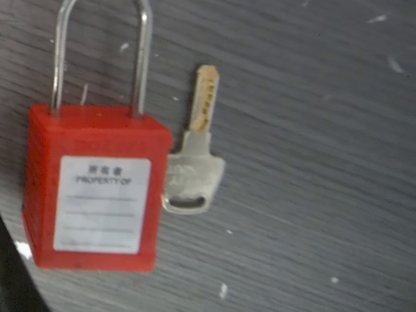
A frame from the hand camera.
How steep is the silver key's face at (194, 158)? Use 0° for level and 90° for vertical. 1 degree
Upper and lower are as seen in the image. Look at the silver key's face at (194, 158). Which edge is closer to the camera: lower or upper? Upper
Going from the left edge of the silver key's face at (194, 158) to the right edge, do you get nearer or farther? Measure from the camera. Farther
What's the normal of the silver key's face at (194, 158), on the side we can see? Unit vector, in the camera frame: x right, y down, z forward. (0.60, 0.41, -0.69)
